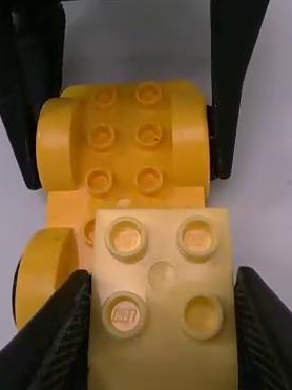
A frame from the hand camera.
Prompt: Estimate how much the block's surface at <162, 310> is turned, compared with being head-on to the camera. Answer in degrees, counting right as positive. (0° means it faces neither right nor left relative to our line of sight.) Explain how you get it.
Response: Normal (right, down, forward): [-0.08, -0.28, -0.96]
Result: -2

